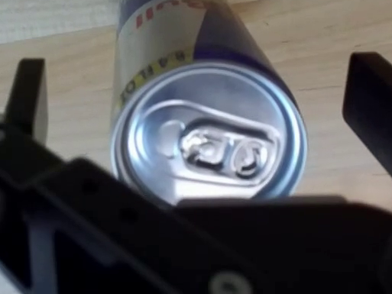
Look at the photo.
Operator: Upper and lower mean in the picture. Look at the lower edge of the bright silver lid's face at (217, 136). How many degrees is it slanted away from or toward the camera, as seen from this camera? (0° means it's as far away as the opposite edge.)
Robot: Away by 26 degrees
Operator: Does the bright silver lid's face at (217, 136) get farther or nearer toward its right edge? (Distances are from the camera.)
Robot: Farther
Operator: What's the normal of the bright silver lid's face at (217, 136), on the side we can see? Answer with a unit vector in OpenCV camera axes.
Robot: x=0.13, y=0.45, z=-0.88
